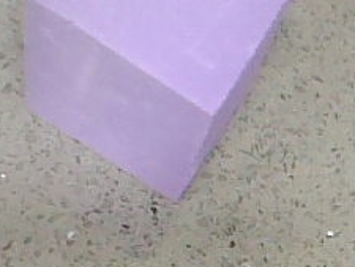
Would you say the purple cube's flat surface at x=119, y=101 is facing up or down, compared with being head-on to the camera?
Down.
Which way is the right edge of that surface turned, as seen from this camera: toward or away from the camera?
Toward the camera.
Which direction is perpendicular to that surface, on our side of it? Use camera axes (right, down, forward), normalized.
(-0.51, 0.71, -0.49)
